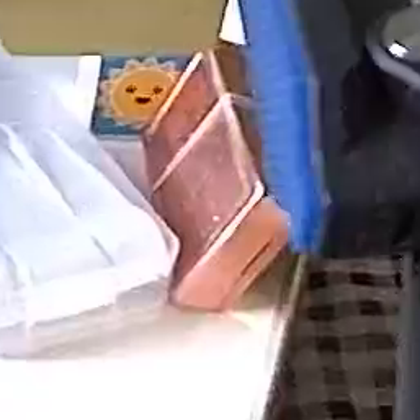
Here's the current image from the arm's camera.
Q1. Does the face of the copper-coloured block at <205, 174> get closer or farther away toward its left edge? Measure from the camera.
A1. Farther away.

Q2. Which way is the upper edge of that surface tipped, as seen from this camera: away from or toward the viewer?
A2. Away.

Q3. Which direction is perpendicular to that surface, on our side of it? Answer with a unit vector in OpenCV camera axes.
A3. [-0.86, -0.26, -0.44]

